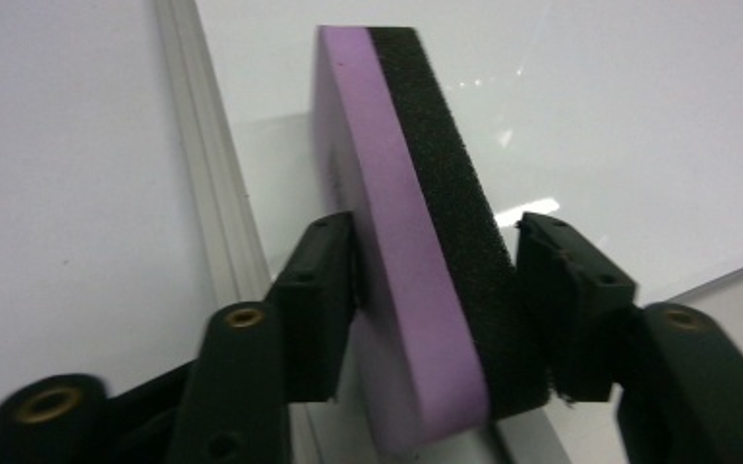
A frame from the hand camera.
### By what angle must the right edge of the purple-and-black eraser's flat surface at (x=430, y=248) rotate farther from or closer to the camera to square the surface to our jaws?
Turn it 10 degrees closer to the camera

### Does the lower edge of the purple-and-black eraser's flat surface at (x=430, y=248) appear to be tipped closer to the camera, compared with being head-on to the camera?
Yes

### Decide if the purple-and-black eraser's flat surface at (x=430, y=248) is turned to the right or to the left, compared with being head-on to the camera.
Right

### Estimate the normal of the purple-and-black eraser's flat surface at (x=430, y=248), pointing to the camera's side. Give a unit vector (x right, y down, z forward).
(0.12, -0.47, -0.88)

